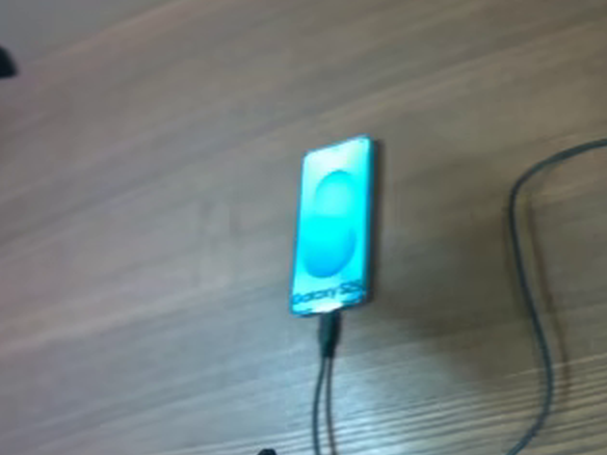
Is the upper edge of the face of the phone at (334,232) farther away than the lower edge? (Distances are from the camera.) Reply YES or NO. YES
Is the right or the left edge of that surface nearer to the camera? The right edge.
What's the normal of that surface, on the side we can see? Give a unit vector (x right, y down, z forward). [-0.65, -0.38, -0.66]
